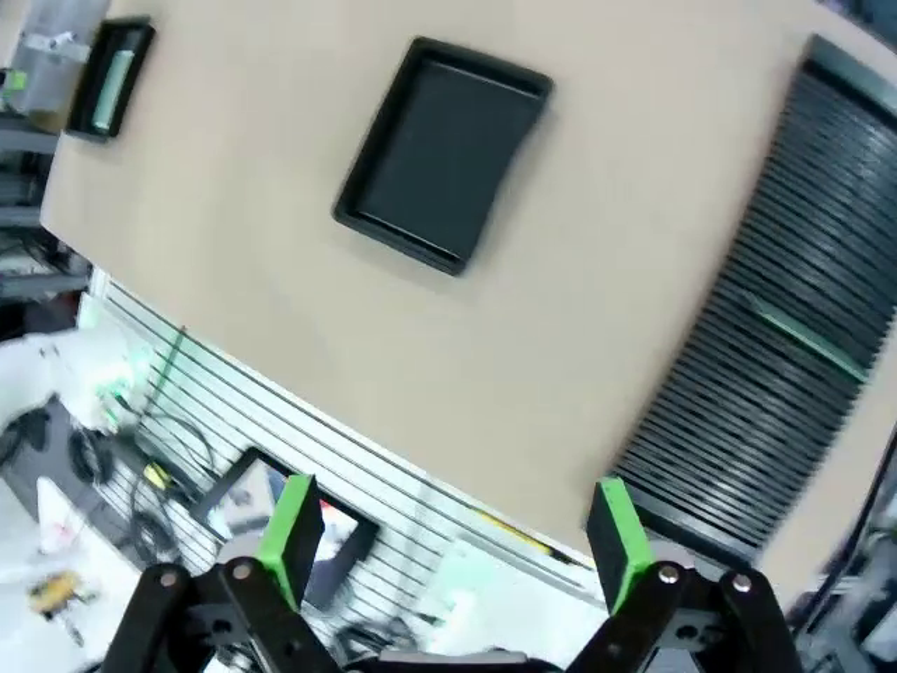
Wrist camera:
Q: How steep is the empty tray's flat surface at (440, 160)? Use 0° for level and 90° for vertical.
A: 0 degrees
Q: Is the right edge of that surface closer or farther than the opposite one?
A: closer
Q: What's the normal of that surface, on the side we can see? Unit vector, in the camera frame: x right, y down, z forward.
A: x=-0.27, y=0.12, z=-0.95
